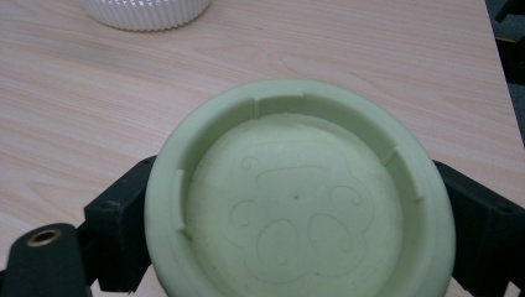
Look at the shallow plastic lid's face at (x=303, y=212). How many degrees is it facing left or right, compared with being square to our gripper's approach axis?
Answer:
Right by 1°
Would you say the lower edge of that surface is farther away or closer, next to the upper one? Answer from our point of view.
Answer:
Closer
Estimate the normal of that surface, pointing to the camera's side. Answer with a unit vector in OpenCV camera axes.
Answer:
(0.02, -0.44, -0.90)
